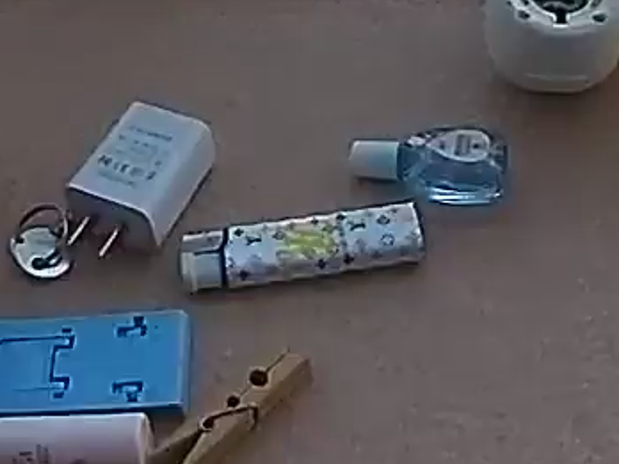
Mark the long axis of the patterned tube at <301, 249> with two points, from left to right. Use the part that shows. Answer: <178, 267> and <424, 229>
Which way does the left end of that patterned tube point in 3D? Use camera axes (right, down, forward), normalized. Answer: x=-0.99, y=0.15, z=-0.02
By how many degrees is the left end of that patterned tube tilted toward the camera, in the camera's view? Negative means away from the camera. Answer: 1
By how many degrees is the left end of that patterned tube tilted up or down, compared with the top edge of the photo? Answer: down by 9 deg
